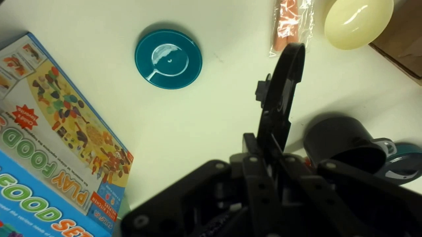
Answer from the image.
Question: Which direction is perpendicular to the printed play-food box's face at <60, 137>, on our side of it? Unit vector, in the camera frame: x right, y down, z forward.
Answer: [0.93, -0.30, -0.19]

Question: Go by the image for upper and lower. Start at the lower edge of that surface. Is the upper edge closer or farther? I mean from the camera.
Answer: farther

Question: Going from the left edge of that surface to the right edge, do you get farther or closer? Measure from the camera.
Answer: farther

